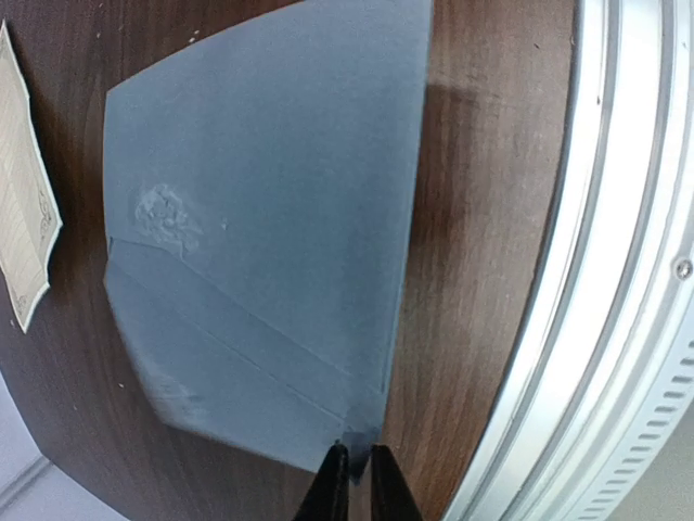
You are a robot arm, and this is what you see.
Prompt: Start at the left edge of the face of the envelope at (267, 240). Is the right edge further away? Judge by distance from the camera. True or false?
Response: false

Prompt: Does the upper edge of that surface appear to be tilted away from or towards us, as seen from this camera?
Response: towards

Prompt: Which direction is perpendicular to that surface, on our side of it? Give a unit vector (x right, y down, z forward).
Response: (-0.28, 0.32, -0.91)

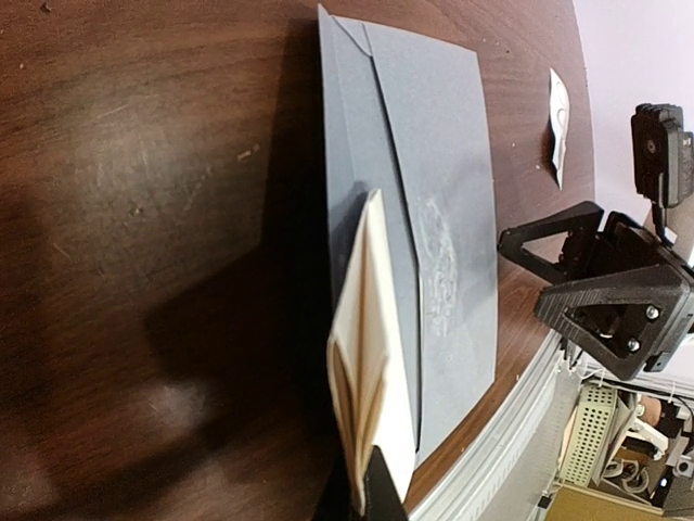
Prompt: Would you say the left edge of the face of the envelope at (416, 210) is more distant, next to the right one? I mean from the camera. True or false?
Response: false

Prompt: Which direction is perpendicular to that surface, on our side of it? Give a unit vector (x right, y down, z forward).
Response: (0.69, 0.10, -0.72)

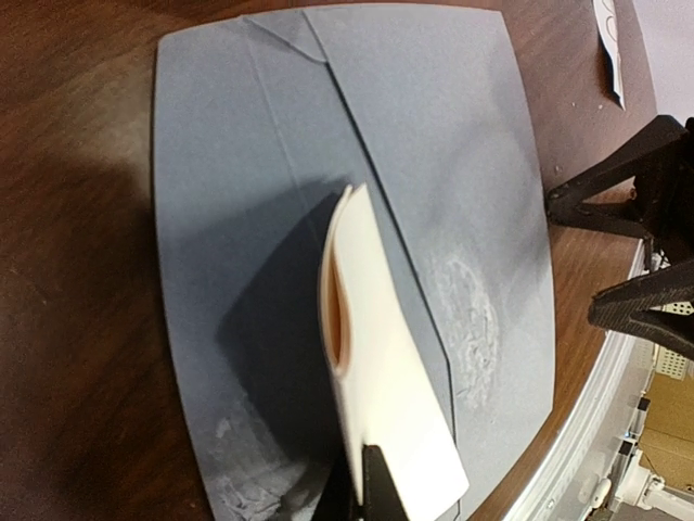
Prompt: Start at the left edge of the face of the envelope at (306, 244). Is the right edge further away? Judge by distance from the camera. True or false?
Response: true

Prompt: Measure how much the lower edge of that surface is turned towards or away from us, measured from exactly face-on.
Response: 5 deg away

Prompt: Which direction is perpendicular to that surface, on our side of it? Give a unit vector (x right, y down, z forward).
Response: (0.57, 0.12, -0.81)

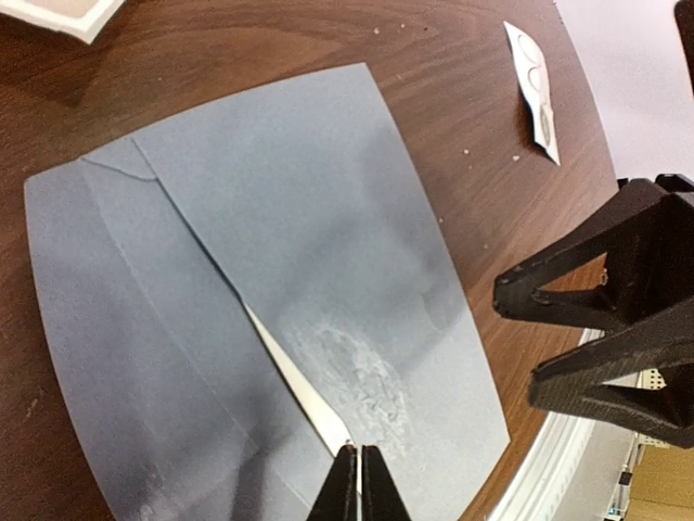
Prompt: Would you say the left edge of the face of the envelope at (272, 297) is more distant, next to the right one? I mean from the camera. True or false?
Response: false

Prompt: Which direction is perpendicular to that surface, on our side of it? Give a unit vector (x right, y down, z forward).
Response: (0.60, -0.06, -0.80)

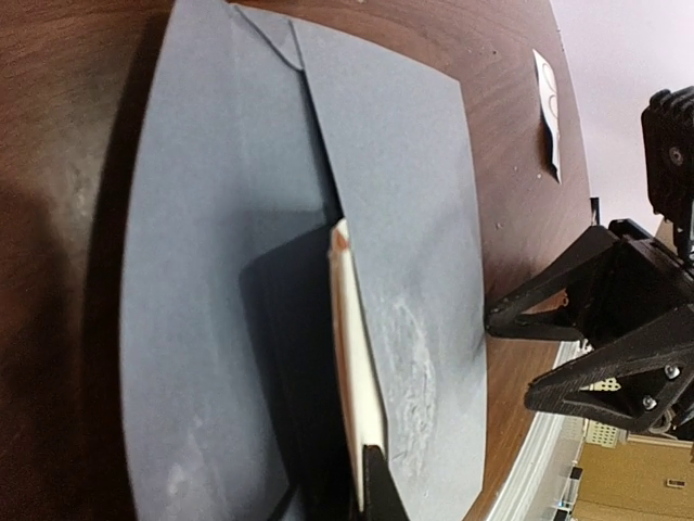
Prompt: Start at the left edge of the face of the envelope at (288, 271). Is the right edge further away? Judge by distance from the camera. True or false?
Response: true

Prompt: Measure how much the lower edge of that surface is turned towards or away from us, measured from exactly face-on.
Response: 1 deg away

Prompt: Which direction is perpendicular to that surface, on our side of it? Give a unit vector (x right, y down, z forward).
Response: (0.72, 0.00, -0.70)

